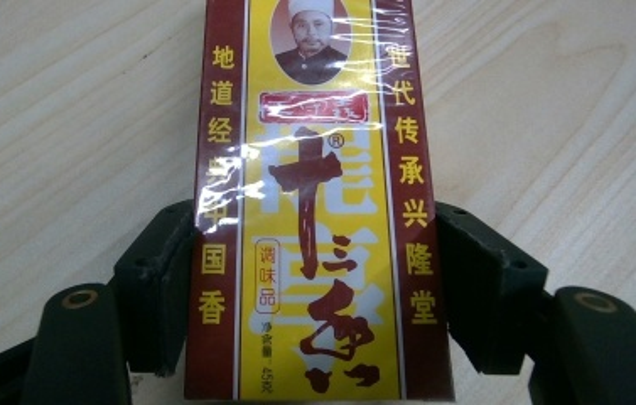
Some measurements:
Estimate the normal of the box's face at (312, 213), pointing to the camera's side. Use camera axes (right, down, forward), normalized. (0.11, -0.25, -0.96)
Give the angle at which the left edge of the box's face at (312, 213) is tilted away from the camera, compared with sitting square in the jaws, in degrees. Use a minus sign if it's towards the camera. -1
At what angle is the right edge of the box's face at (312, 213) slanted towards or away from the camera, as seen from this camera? 6 degrees away from the camera.
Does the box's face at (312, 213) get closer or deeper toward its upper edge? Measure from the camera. Deeper.
